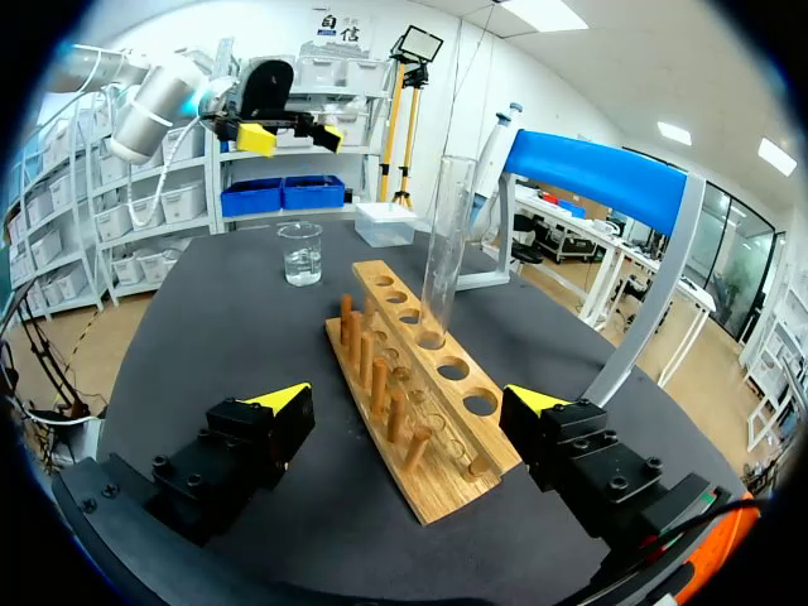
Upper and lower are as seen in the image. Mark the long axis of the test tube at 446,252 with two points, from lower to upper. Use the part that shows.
429,348 and 460,157
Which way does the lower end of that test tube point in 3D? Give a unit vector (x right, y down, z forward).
(-0.09, 0.85, 0.53)
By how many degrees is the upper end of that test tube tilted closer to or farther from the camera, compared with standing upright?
1 degree farther.
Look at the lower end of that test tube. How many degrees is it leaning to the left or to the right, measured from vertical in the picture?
9 degrees left.
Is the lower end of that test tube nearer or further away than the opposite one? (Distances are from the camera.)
Further away.
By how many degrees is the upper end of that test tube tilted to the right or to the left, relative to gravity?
1 degree left.
